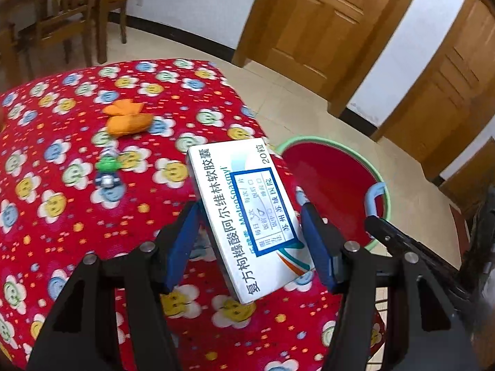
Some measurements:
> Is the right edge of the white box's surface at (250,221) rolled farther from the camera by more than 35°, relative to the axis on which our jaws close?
nope
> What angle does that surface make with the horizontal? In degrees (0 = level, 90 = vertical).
11°
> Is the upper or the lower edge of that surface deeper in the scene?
upper
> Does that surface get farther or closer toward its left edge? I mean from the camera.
closer
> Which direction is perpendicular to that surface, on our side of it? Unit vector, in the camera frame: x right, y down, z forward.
x=0.34, y=-0.35, z=-0.87
